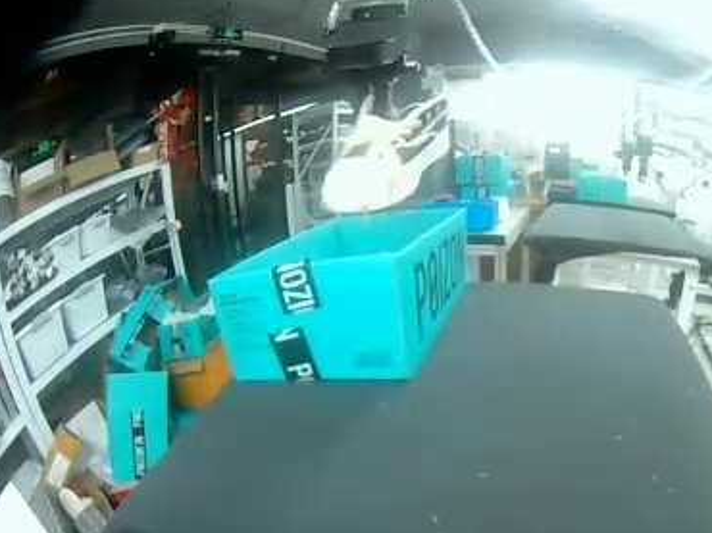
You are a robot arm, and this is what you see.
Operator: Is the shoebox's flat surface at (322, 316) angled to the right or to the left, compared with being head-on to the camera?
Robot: Left
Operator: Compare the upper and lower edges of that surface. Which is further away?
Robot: Lower
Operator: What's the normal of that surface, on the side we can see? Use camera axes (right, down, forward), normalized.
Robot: x=-0.38, y=0.28, z=-0.88
